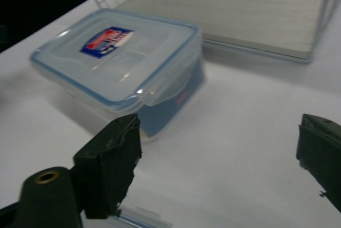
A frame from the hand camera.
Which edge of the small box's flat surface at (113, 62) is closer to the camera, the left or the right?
Right
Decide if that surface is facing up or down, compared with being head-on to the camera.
Up
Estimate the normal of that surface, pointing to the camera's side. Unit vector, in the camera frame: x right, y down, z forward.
(-0.32, -0.55, -0.77)
